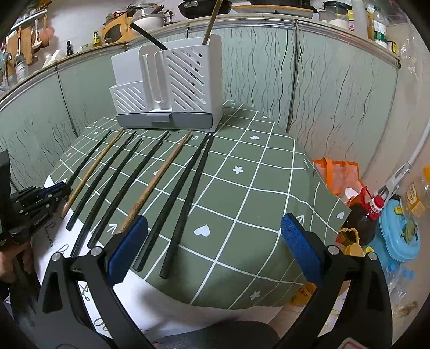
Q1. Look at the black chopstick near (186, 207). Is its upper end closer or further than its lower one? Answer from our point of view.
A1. further

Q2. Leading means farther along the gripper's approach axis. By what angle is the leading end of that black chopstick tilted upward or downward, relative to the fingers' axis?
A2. up by 28 degrees

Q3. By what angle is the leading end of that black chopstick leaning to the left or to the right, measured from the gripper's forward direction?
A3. right by 12 degrees

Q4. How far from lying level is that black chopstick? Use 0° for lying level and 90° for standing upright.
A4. 0 degrees

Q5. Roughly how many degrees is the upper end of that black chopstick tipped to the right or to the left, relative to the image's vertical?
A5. right by 19 degrees

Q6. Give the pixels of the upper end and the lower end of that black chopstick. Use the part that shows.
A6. (212, 135) and (163, 278)

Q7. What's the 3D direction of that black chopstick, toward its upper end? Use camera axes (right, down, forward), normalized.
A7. [0.17, -0.68, 0.72]

